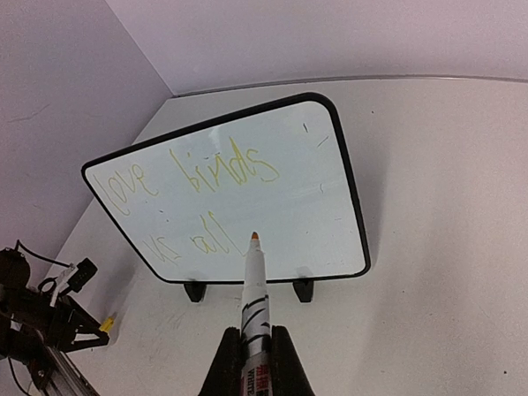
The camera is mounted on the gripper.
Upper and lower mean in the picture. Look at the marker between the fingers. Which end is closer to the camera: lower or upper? lower
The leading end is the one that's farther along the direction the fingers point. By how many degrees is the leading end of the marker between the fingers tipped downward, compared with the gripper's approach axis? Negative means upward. 4
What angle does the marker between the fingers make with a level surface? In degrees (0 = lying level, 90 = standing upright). 24 degrees
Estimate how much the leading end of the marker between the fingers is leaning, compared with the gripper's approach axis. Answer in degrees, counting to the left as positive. 0
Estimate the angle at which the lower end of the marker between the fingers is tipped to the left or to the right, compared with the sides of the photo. 0 degrees
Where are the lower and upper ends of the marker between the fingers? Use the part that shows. (256,395) and (255,232)
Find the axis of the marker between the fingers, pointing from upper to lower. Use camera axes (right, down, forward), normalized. [0.03, 0.43, -0.90]
